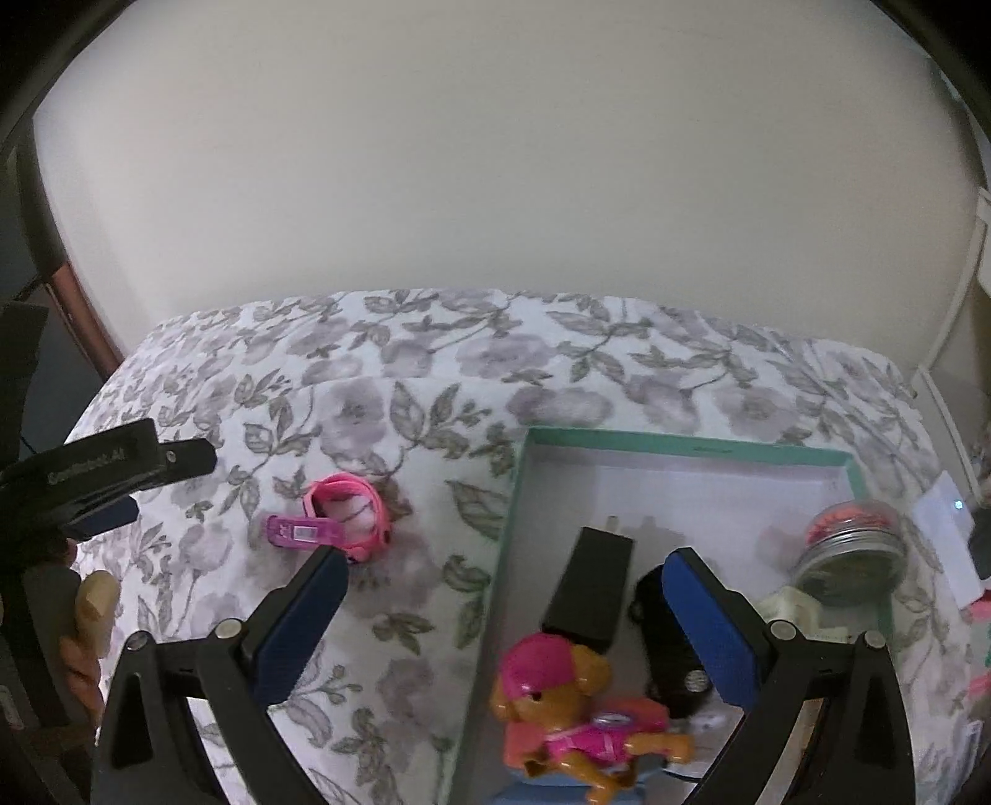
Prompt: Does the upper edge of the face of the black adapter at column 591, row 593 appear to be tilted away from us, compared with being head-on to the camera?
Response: yes

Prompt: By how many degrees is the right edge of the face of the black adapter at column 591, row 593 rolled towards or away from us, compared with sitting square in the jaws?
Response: towards us by 6°

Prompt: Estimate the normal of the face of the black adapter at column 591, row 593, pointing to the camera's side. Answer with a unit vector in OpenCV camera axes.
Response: [-0.12, -0.76, -0.64]

